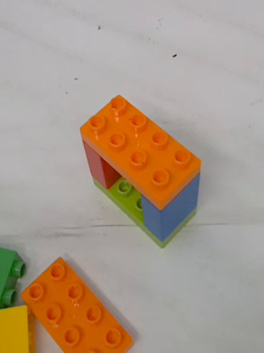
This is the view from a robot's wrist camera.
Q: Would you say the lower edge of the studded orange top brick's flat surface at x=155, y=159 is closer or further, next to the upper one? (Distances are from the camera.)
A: closer
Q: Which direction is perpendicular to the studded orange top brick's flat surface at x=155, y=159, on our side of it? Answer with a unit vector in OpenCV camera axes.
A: [-0.16, -0.48, -0.86]
